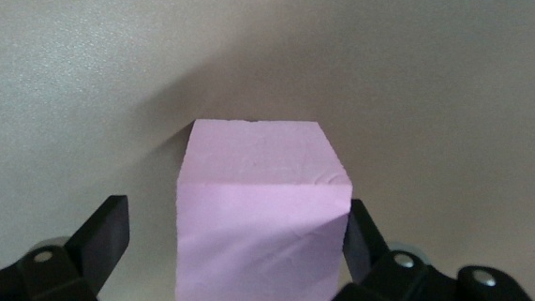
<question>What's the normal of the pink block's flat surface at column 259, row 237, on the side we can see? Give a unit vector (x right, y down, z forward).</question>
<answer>(0.09, 0.42, -0.90)</answer>
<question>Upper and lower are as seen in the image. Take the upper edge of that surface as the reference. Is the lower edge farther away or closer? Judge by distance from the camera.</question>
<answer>Farther away.</answer>
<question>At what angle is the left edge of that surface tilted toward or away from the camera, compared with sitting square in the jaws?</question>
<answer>4° toward.</answer>
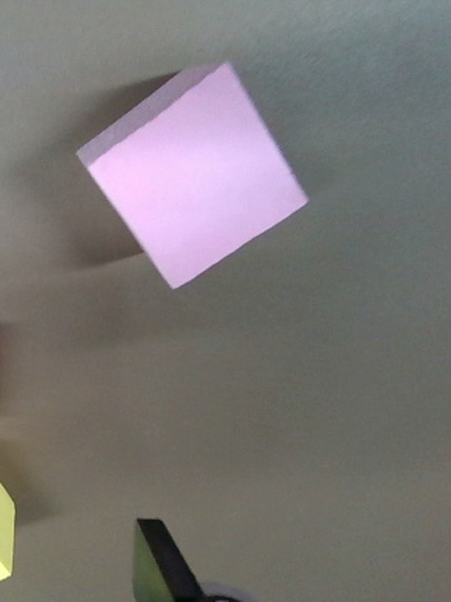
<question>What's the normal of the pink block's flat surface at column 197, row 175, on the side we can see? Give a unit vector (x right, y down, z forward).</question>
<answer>(0.30, 0.35, -0.89)</answer>
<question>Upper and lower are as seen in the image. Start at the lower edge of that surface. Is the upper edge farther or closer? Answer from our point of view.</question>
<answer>Closer.</answer>
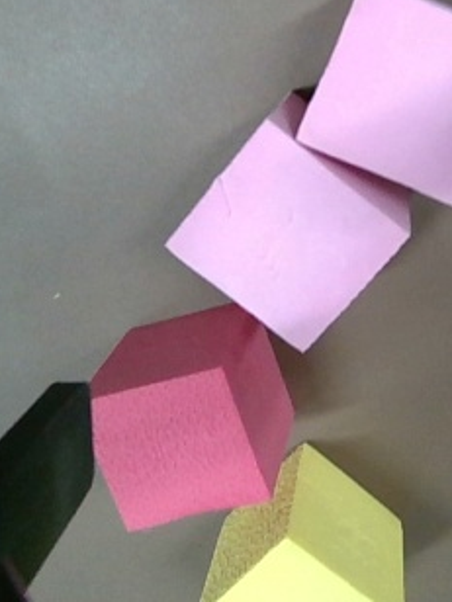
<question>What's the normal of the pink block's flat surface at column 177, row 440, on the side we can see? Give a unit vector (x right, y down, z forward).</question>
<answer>(-0.21, 0.42, -0.88)</answer>
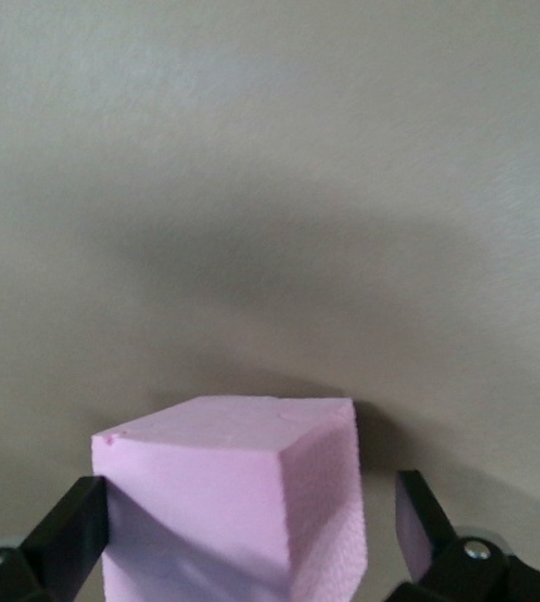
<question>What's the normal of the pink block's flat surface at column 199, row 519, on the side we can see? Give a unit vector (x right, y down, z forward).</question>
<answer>(-0.44, 0.05, -0.90)</answer>
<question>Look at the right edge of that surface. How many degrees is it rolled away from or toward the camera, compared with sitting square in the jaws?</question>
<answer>25° toward.</answer>
